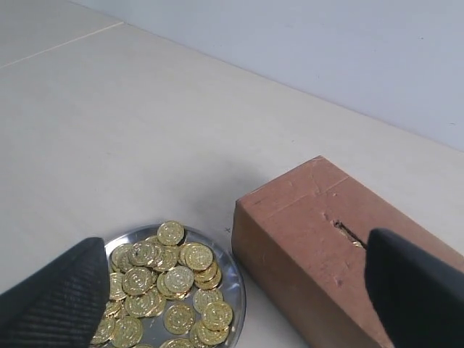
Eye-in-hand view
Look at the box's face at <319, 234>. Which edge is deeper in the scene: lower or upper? upper
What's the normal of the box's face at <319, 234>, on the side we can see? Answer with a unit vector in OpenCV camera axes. (0.02, -0.72, -0.69)
